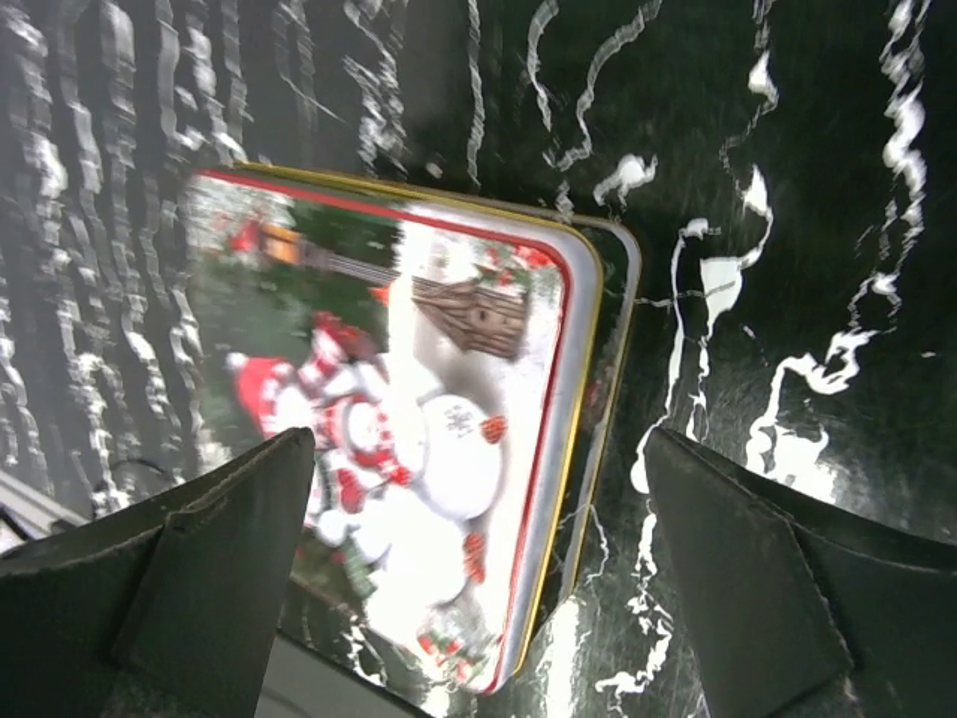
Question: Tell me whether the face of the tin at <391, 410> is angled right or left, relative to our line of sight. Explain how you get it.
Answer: Normal (right, down, forward): (-0.52, 0.23, -0.83)
Result: Left.

